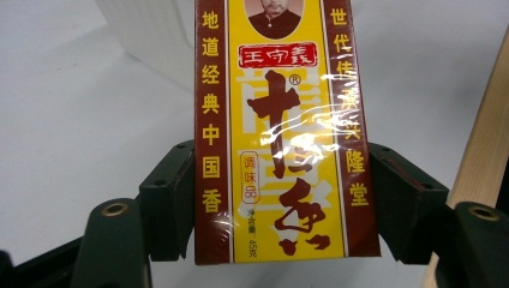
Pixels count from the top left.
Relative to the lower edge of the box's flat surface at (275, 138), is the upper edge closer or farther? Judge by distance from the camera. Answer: farther
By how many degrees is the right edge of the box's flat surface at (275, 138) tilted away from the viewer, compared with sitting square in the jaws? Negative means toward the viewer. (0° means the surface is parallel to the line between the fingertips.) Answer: 2
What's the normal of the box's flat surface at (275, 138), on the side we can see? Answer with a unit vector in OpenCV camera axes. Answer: x=0.03, y=-0.18, z=-0.98
